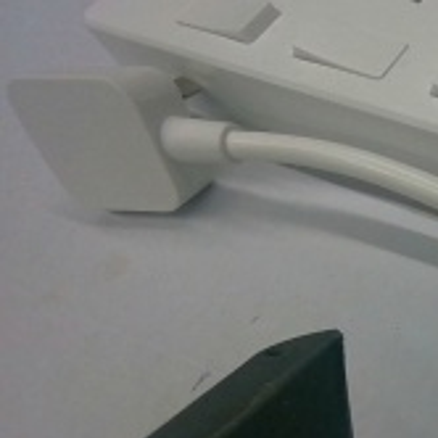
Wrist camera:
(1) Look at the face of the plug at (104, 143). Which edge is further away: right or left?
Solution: left
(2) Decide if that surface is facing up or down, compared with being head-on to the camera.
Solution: down
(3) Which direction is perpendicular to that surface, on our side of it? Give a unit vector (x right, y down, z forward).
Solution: (-0.53, 0.49, -0.69)
